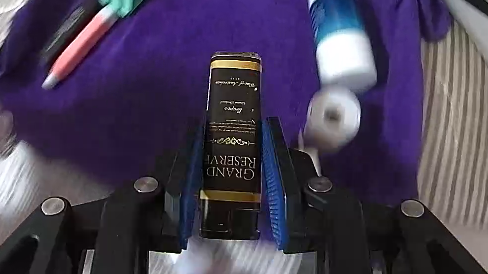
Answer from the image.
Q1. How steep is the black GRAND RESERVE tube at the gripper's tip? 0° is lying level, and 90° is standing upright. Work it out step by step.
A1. Ends: upper [234, 52]; lower [227, 239]
Axis, lower to upper (right, down, forward): (0.02, -0.94, 0.35)
Up: (-0.09, -0.25, -0.97)
Result: 6°.

